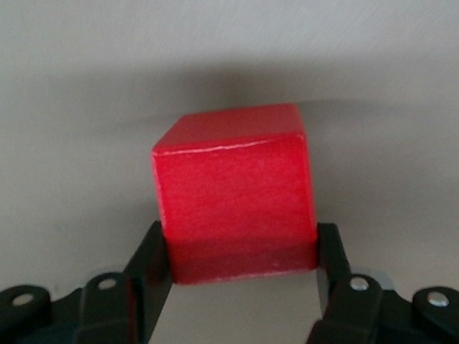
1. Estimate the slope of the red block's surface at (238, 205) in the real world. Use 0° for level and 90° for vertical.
1°.
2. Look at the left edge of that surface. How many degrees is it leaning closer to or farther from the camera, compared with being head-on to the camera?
5° farther from the camera.
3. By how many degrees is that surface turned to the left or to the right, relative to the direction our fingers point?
0°.
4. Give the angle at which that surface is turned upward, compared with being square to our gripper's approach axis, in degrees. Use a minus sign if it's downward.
-3
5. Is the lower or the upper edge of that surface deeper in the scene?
The lower edge.
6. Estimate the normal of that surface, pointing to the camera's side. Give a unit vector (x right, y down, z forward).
[-0.09, 0.34, -0.94]
